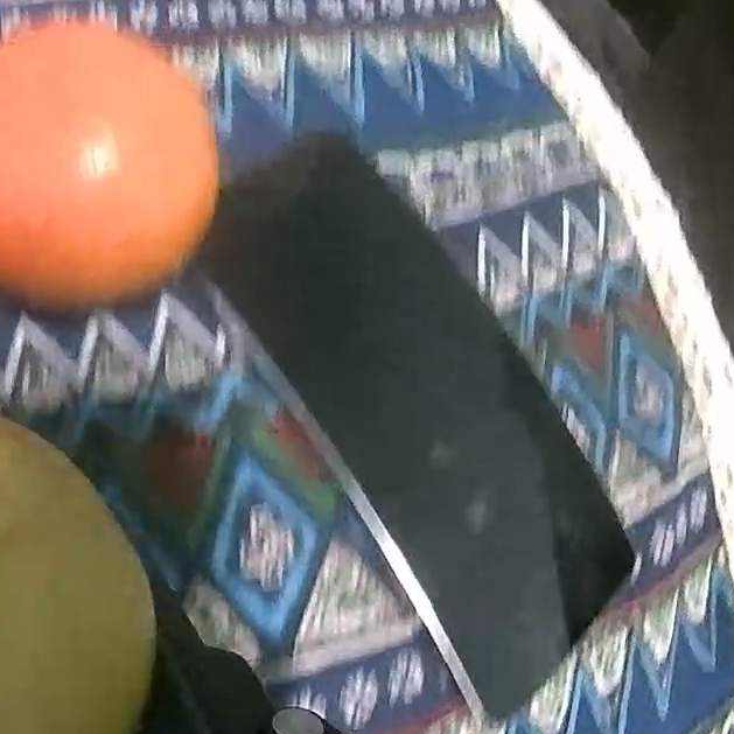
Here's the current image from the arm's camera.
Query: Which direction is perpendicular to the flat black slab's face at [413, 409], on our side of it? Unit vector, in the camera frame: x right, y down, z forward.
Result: x=0.41, y=-0.37, z=-0.83
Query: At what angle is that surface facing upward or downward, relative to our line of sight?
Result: 21 degrees up
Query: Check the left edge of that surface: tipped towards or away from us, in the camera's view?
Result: towards
